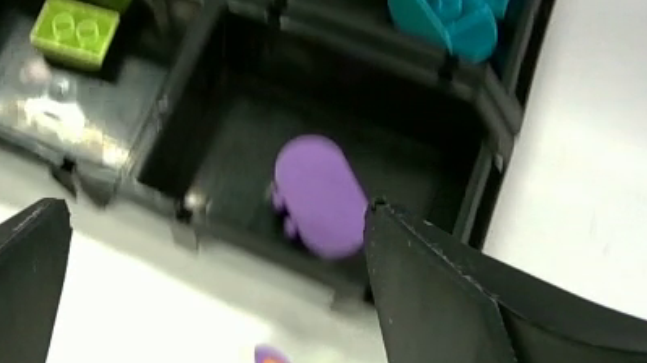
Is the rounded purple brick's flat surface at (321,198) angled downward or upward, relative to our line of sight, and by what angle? 13 deg up
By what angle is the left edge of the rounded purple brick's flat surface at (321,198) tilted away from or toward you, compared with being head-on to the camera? 7 deg toward
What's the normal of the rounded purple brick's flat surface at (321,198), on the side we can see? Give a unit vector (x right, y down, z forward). x=0.11, y=-0.25, z=-0.96
